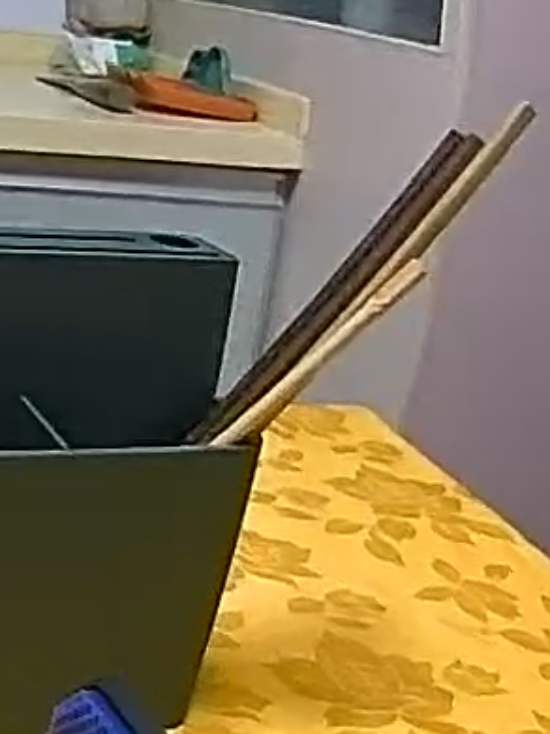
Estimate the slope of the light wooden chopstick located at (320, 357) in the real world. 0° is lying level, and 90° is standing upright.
51 deg

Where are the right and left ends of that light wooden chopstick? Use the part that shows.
(418, 259) and (217, 452)

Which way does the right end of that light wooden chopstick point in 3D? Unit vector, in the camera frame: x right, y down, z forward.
[0.75, -0.66, -0.02]

